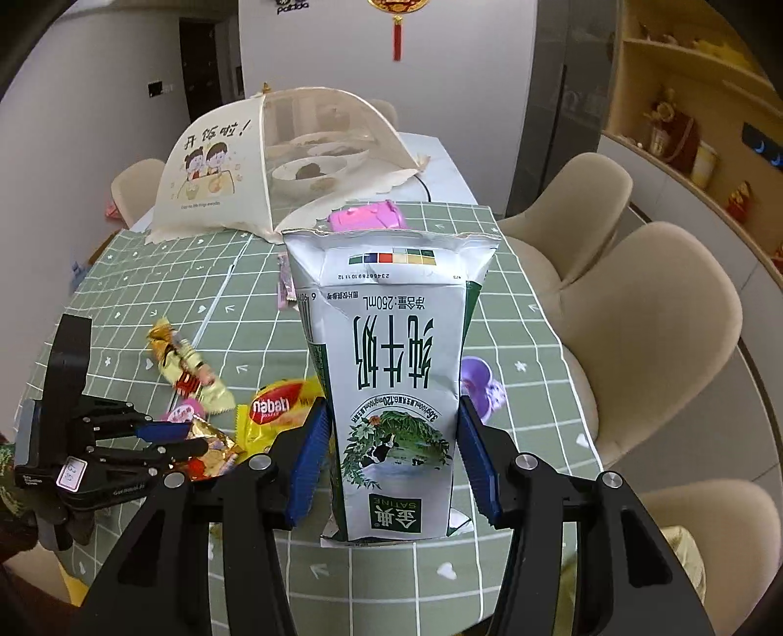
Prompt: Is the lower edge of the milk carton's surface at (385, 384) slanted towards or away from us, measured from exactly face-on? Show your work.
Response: Normal (right, down, forward): x=0.05, y=0.14, z=-0.99
Result: Away.

